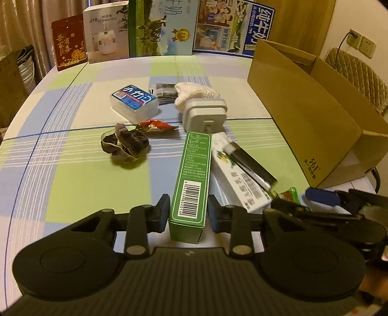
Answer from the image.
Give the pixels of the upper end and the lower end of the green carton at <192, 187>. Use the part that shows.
<200, 132> and <183, 242>
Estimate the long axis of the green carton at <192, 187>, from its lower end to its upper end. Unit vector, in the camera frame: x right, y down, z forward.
x=0.12, y=-0.72, z=0.69
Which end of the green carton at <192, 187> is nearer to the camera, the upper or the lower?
Lower.
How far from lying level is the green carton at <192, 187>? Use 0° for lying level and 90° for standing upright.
5°.
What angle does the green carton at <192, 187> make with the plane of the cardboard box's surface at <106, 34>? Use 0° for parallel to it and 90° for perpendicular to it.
67°.
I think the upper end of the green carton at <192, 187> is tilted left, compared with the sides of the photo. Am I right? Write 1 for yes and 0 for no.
0
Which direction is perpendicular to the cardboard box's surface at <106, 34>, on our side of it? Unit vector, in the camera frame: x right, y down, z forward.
x=0.26, y=0.77, z=-0.58
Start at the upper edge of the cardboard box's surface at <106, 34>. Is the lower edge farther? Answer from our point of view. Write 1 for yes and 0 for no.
1
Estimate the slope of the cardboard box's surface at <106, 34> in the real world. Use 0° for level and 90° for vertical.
89°.
